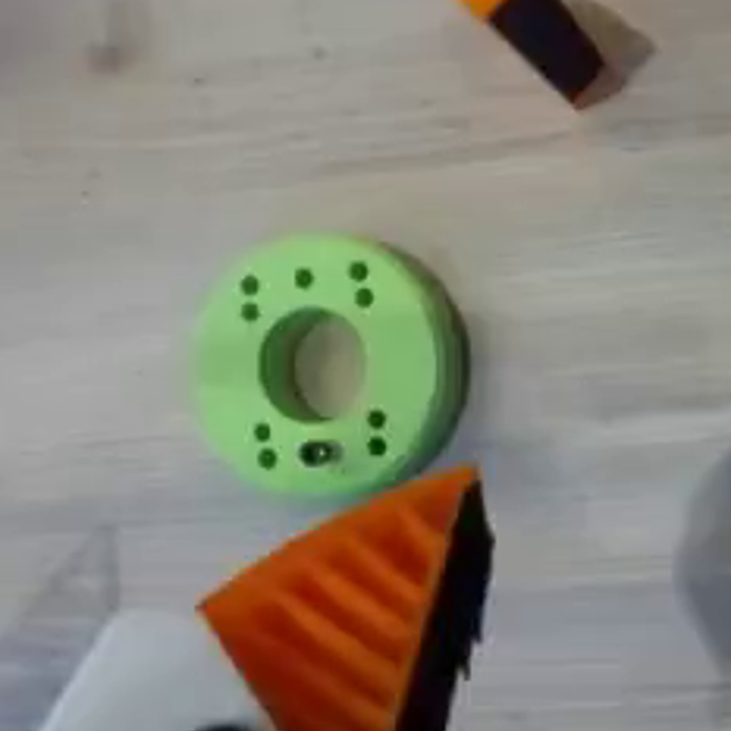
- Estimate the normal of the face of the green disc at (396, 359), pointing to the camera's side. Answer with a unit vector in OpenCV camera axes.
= x=-0.44, y=-0.06, z=-0.90
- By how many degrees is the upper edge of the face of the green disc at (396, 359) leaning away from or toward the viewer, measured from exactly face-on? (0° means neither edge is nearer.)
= 4° away
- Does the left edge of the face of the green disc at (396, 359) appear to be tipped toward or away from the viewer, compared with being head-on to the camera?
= Away
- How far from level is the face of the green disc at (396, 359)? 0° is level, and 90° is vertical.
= 1°
